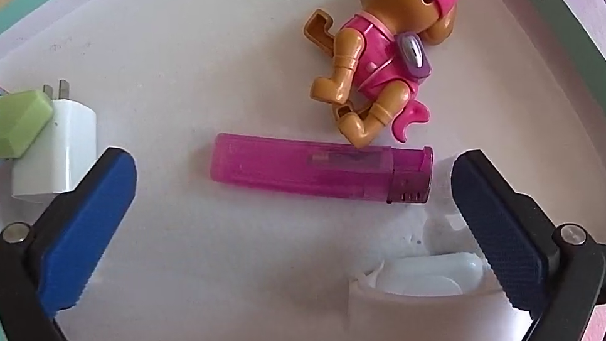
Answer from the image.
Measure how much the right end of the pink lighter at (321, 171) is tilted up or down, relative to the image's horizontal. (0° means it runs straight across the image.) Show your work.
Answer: Ends: right (431, 182); left (211, 153)
Result: Down by 8°.
